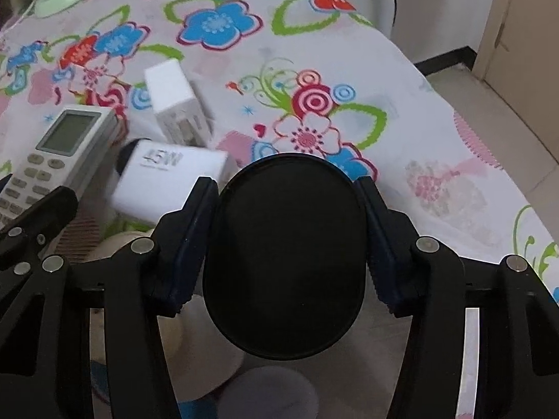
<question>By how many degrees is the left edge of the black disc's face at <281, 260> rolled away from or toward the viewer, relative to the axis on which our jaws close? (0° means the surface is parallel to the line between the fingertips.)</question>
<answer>7 degrees away from the viewer</answer>
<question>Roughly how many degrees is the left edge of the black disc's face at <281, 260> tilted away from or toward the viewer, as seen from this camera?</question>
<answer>7 degrees away from the viewer</answer>
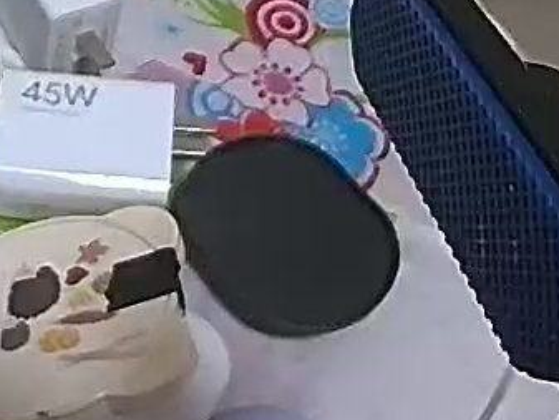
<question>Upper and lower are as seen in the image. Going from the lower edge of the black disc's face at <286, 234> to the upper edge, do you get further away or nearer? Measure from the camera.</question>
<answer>further away</answer>
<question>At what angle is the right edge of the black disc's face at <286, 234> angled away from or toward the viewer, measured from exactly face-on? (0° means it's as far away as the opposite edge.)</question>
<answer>14 degrees away from the viewer</answer>
